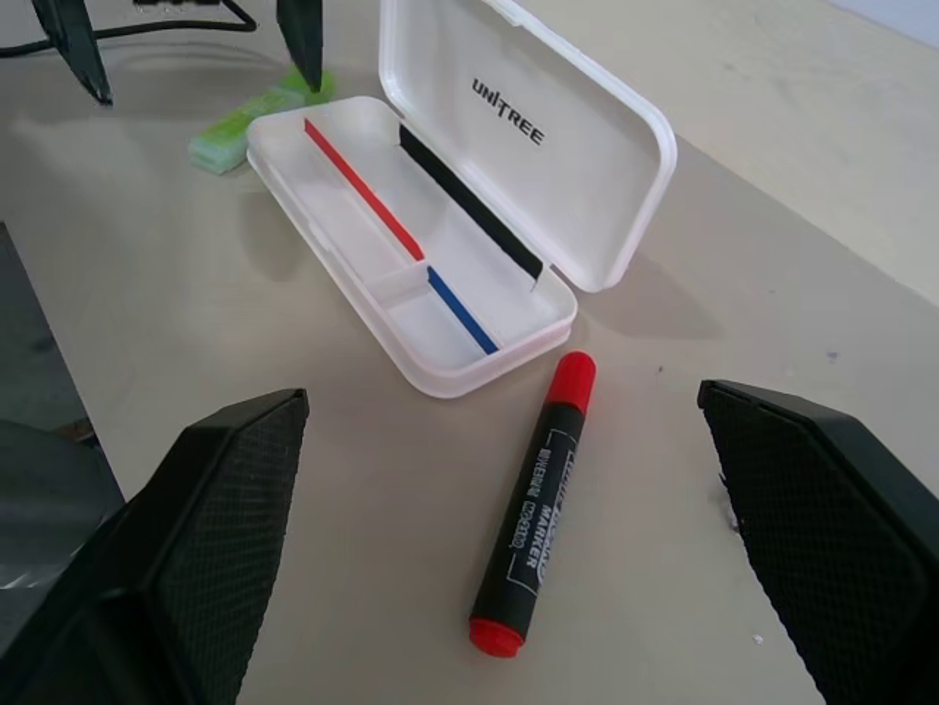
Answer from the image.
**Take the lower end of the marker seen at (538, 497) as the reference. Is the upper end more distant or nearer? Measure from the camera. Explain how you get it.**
Ends: upper (581, 352); lower (490, 655)
Axis, lower to upper (right, down, forward): x=0.33, y=-0.70, z=0.63
Result: More distant.

